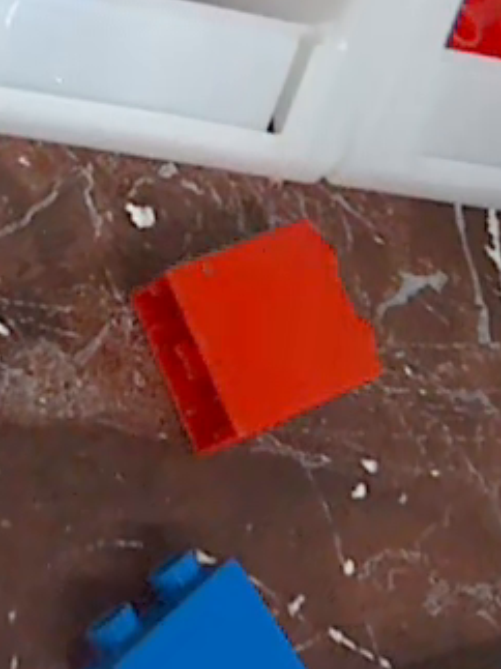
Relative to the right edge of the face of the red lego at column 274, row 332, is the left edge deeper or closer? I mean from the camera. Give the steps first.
Normal (right, down, forward): x=0.54, y=-0.27, z=-0.80
Result: Closer

